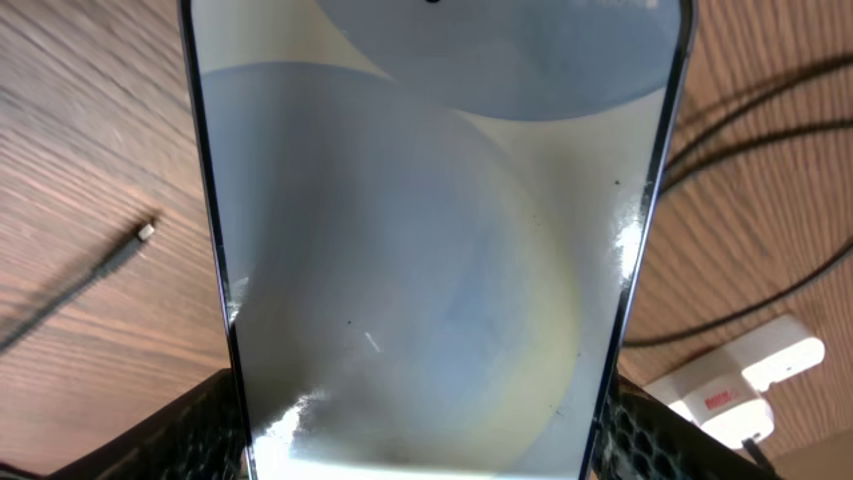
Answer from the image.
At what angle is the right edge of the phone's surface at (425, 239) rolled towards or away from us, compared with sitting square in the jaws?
2° towards us.
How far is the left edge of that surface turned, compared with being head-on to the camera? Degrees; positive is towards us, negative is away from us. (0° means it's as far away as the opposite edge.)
-2
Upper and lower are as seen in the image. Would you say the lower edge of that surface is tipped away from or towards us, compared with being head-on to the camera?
Away from us.
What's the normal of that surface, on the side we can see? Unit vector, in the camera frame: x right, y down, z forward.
(-0.04, 0.35, -0.94)
